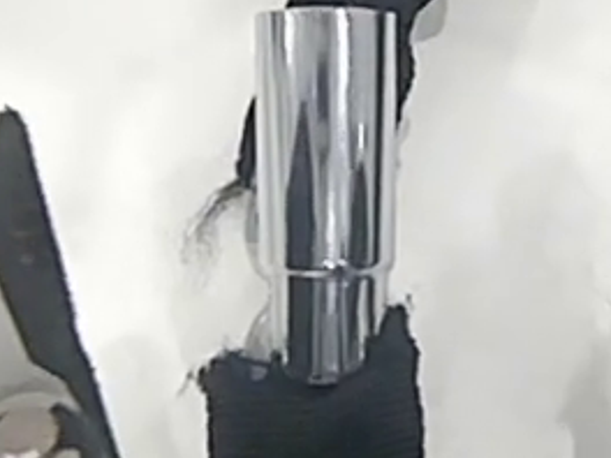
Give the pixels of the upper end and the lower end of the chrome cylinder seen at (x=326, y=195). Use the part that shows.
(x=328, y=7) and (x=325, y=382)
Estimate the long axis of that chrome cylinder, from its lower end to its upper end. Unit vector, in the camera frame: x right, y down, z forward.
[0.01, -1.00, -0.01]
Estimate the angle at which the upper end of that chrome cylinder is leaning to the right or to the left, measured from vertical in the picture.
0 deg.
